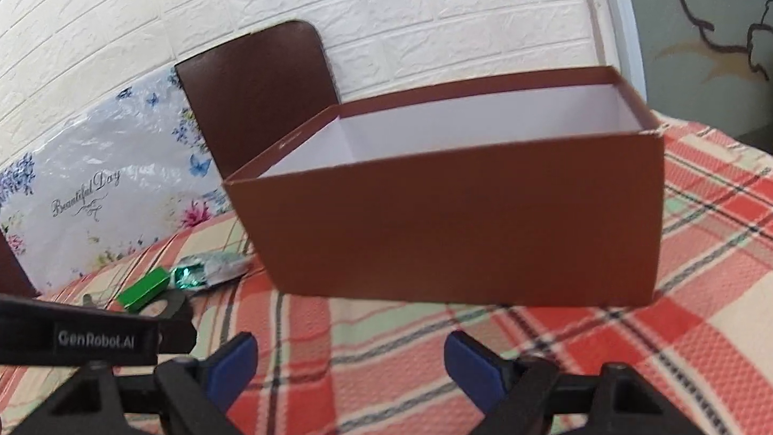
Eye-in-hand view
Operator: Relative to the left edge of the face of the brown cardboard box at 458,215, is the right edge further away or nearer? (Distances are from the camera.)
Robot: Nearer.
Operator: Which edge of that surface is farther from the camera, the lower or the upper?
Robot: Lower.
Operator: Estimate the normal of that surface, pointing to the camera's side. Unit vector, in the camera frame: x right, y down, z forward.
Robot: [-0.36, 0.54, -0.76]
